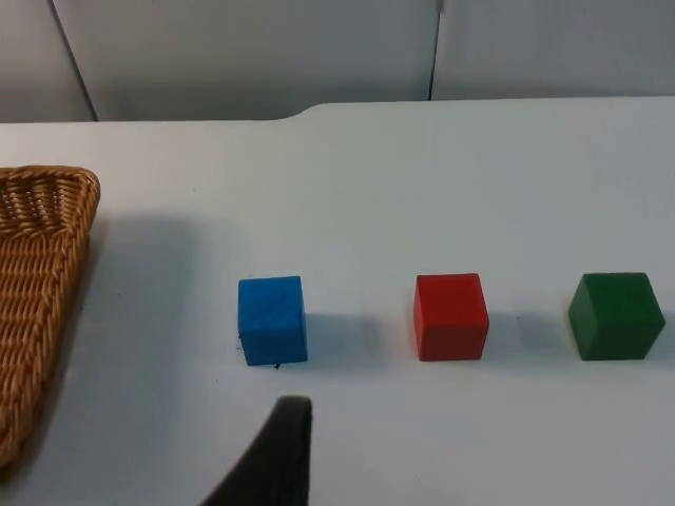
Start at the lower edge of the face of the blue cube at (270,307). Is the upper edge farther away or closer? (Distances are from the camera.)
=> farther away
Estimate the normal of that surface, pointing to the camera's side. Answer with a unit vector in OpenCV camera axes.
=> [-0.02, -0.64, -0.77]
